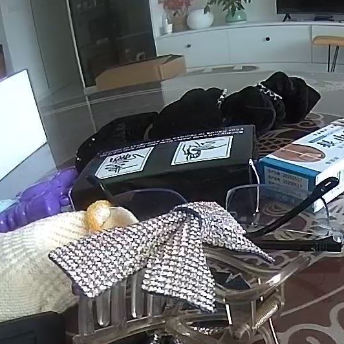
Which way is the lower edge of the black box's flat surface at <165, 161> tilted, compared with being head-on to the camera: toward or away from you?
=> Toward me
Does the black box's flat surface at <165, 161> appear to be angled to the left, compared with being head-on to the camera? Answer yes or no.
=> Yes
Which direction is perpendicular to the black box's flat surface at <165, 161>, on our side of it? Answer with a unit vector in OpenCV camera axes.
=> [-0.22, -0.87, -0.45]
